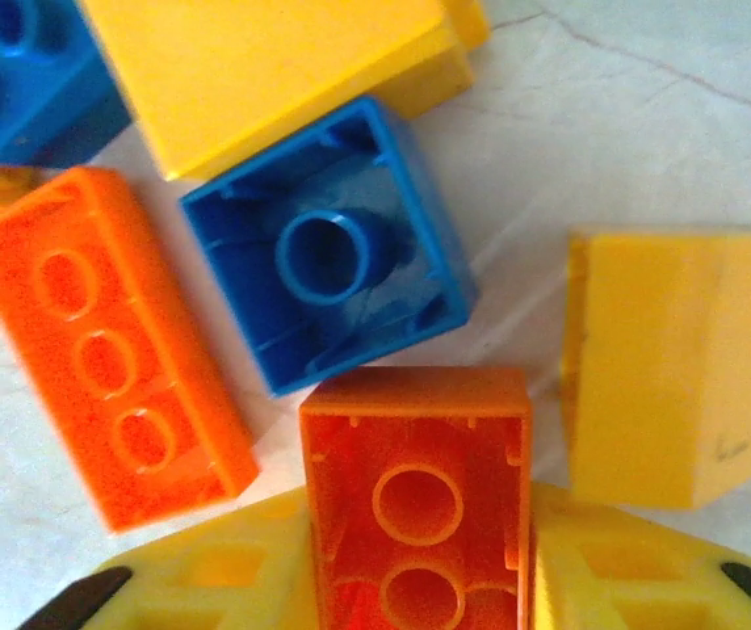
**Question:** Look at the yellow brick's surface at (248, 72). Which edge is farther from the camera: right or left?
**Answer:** the left edge

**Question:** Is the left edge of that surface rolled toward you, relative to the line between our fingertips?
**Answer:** no

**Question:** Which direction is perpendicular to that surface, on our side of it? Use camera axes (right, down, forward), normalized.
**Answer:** [-0.28, 0.21, -0.94]

